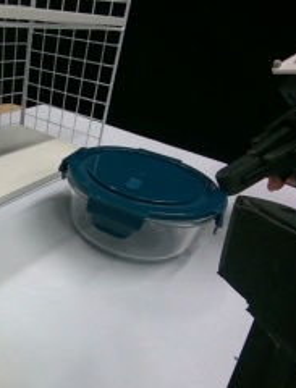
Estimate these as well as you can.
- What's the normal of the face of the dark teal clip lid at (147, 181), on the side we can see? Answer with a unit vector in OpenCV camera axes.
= x=0.28, y=-0.85, z=-0.45
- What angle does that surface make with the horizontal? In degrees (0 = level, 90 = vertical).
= 1 degree
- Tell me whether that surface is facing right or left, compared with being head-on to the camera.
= right
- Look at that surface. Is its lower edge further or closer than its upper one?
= closer
